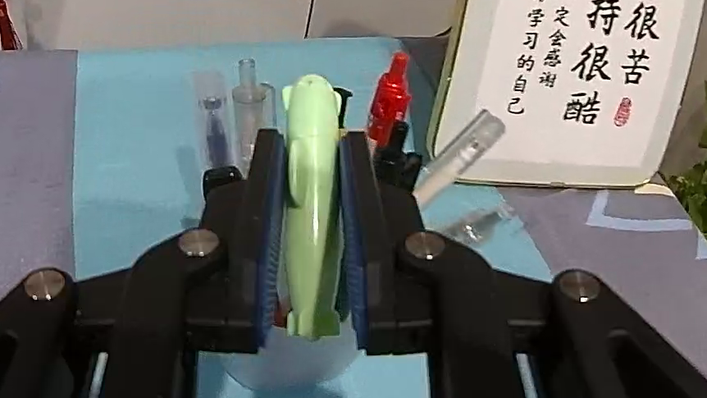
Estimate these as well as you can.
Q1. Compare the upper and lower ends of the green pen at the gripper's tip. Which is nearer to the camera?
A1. Lower.

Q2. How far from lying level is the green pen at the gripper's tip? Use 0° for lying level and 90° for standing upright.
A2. 21 deg.

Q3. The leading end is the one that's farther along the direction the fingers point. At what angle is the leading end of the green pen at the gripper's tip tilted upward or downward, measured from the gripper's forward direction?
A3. Up by 41 deg.

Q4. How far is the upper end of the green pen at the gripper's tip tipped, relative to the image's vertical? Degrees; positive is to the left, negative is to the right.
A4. -1

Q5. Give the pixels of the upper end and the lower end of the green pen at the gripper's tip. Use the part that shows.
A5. (314, 75) and (311, 338)

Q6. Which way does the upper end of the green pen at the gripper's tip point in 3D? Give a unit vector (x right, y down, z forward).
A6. (-0.02, -0.97, 0.24)

